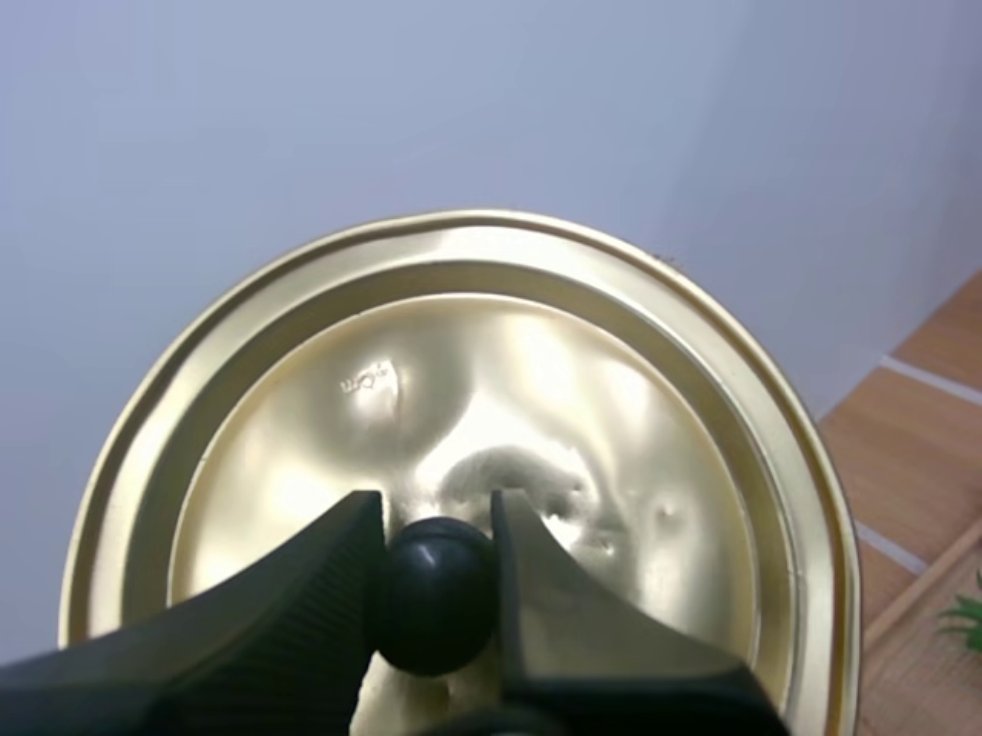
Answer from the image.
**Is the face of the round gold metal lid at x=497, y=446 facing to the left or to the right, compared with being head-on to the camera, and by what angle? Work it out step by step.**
Normal (right, down, forward): [-0.09, -0.16, -0.98]
Result: Left by 5 degrees

